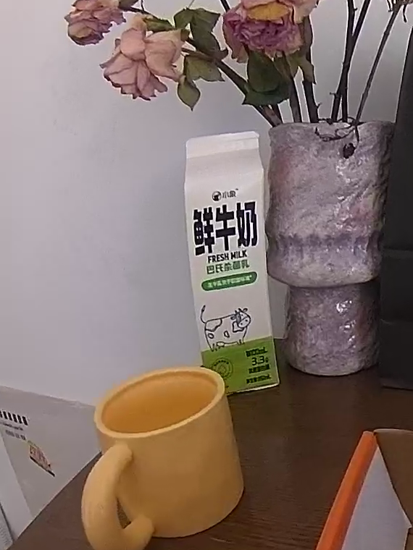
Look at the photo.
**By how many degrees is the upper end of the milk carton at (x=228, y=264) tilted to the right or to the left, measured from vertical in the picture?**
4° left.

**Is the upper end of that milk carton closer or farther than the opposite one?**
Closer.

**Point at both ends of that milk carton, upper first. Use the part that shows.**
(x=225, y=134) and (x=245, y=393)

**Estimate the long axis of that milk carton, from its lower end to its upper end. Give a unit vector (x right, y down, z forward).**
(-0.14, -0.98, -0.17)

